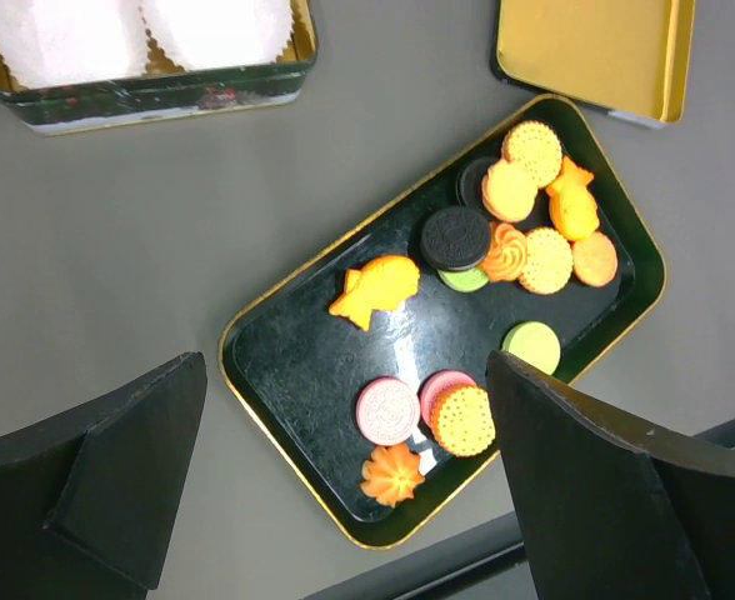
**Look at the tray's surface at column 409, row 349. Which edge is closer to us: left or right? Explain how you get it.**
Normal (right, down, forward): x=0.32, y=-0.01, z=-0.95
Result: Left

